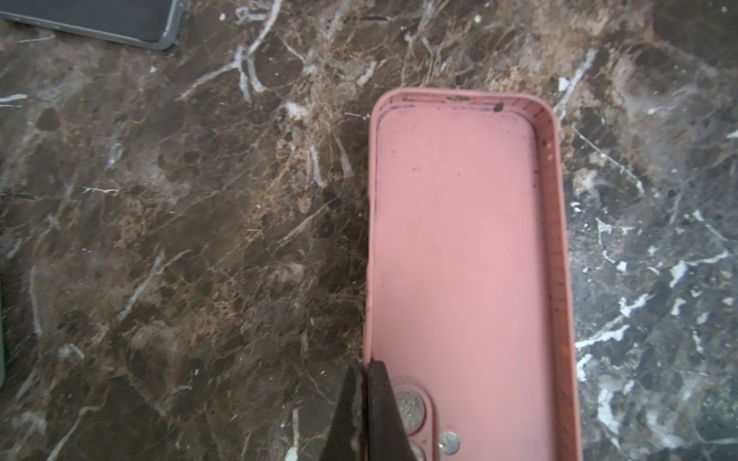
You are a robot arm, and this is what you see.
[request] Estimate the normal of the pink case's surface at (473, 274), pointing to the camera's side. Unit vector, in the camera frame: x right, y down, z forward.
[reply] [0.06, -0.07, -1.00]
